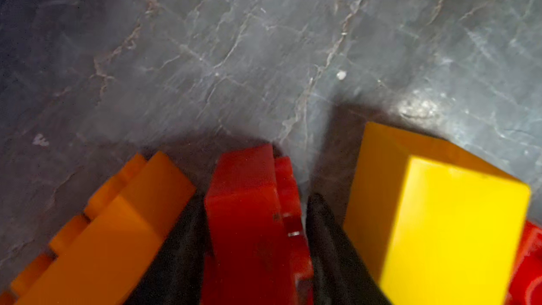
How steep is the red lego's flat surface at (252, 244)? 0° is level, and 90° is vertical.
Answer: 1 degree
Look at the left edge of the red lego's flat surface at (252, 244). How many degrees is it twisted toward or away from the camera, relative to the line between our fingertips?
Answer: 2 degrees away from the camera
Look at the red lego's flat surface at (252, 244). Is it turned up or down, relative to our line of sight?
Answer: Down
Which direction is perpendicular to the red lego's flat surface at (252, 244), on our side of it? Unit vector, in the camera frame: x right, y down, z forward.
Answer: x=0.03, y=0.36, z=-0.93
